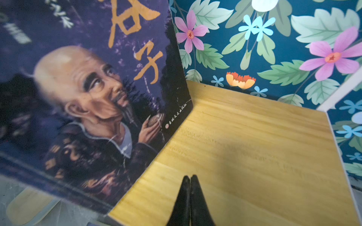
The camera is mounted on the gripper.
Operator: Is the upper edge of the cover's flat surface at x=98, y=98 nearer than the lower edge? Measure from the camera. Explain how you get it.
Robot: Normal (right, down, forward): x=0.71, y=0.26, z=-0.66
Result: Yep.
